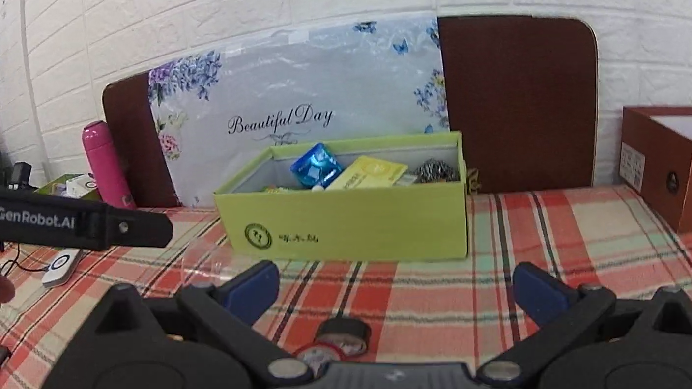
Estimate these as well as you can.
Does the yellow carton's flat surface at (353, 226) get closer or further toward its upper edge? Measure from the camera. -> Closer
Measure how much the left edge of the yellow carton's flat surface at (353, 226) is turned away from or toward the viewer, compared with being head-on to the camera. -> 16° away from the viewer
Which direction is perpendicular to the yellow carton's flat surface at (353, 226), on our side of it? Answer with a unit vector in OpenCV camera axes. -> [-0.25, 0.48, -0.84]
